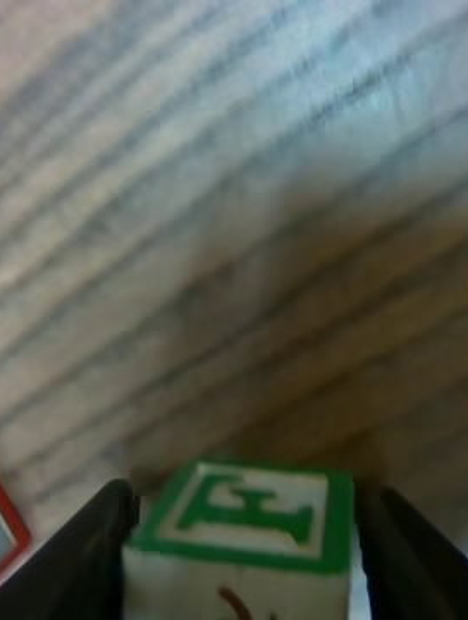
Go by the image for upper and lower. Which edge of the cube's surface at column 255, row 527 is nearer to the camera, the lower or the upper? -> The lower edge
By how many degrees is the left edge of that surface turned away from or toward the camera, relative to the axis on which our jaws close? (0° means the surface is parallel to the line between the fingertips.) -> Toward the camera by 1°
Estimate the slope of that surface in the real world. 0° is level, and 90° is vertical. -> 89°
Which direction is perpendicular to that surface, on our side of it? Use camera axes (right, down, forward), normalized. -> [0.02, -0.98, -0.19]
